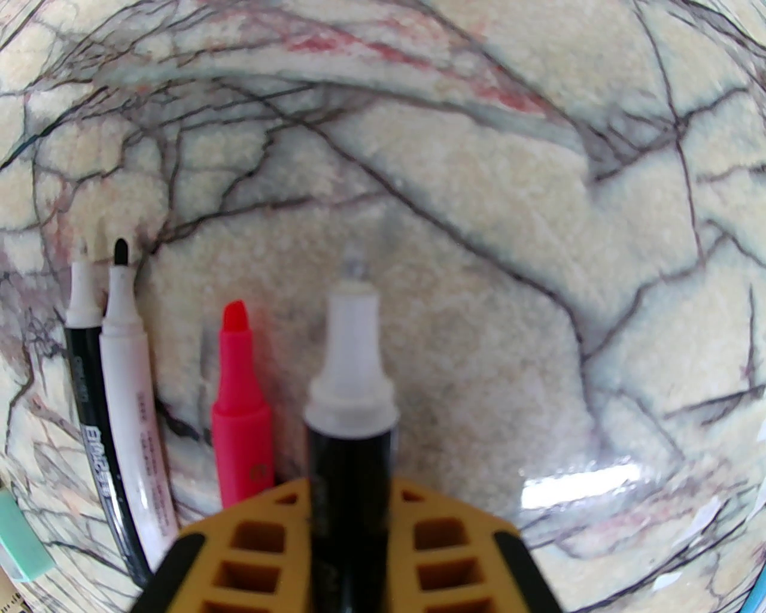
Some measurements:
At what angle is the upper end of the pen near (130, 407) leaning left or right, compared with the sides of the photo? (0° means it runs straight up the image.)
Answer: 9 deg left.
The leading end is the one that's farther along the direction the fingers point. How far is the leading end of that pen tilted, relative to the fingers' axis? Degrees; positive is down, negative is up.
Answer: -65
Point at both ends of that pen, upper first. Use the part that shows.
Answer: (119, 238) and (171, 568)
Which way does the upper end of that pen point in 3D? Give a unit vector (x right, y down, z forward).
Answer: (-0.02, -1.00, -0.07)
